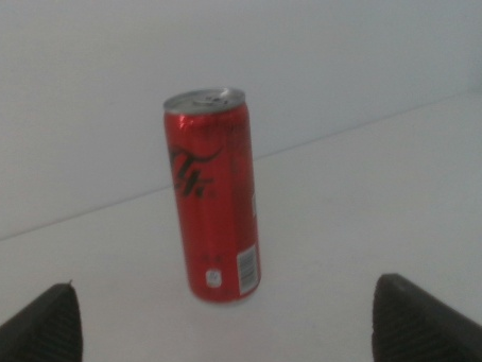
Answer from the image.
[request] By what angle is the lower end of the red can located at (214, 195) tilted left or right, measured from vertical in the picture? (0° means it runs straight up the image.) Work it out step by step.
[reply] Ends: lower (224, 302); upper (204, 89)
Result: Right by 5°.
